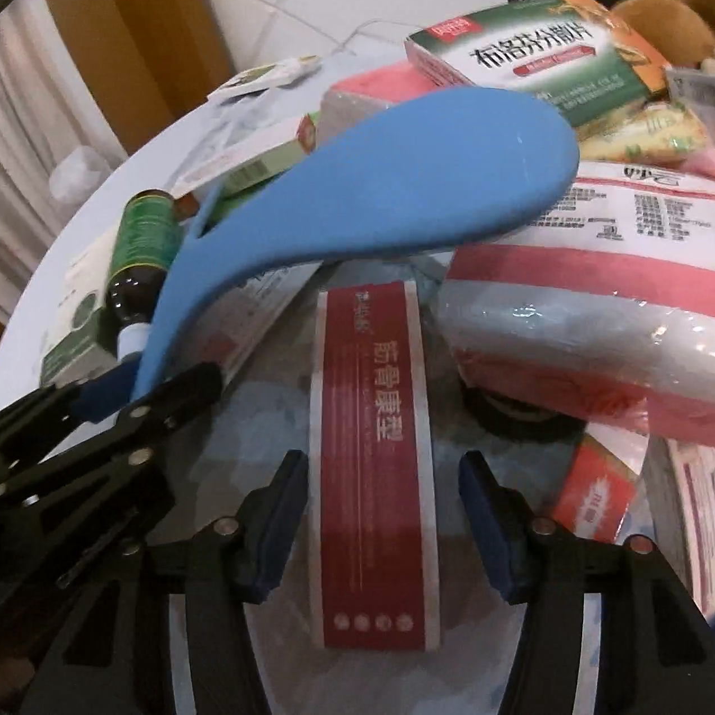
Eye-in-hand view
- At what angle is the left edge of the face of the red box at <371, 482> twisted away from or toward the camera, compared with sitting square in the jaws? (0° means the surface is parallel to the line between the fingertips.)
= away from the camera by 9°
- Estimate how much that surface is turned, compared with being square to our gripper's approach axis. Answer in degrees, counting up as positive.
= 40
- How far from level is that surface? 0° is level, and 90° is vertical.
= 0°
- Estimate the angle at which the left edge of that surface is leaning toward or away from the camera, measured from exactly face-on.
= away from the camera by 11°
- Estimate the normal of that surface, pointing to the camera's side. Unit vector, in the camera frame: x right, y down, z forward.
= x=-0.22, y=-0.45, z=-0.87
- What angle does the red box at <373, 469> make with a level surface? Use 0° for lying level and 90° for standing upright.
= 0°
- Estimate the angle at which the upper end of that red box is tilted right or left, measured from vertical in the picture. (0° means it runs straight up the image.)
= 0°
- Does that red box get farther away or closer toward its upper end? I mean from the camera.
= farther away
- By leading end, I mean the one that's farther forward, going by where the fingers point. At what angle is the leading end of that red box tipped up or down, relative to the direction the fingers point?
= up by 50°
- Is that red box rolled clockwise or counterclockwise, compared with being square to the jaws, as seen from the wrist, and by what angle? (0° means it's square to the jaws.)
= counterclockwise by 1°
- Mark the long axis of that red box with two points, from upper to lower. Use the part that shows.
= <373, 280> and <375, 653>
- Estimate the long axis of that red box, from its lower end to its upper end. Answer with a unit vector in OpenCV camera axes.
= x=0.02, y=-0.89, z=0.46
